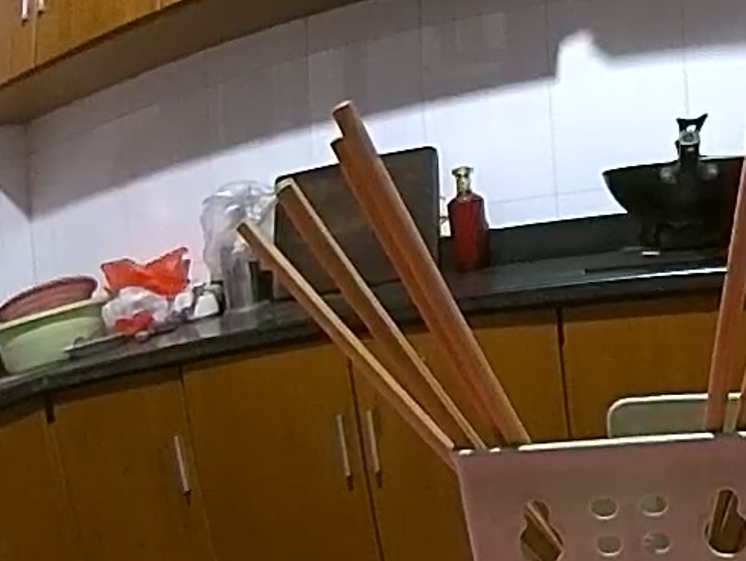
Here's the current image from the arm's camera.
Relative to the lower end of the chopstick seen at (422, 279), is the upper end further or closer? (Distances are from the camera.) Closer
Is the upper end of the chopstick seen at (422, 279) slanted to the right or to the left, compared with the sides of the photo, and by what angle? Left by 29 deg
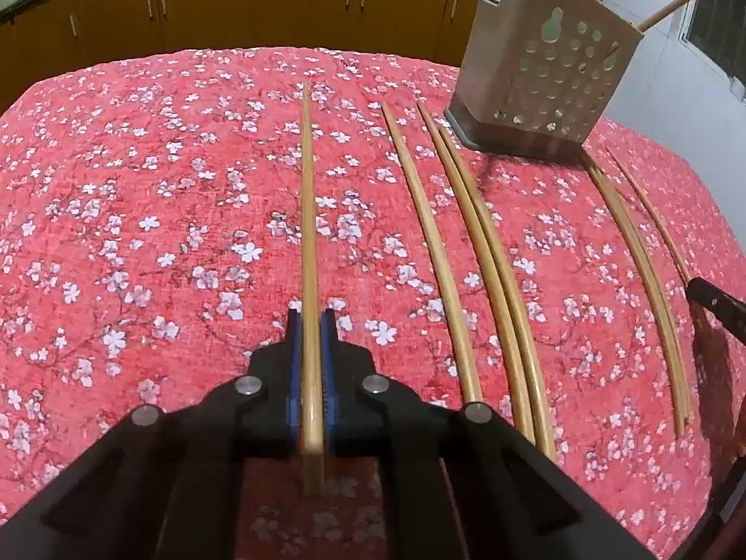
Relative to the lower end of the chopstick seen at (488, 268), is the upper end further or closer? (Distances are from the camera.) Further
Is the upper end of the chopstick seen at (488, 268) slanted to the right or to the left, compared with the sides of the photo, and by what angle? Left by 17 deg
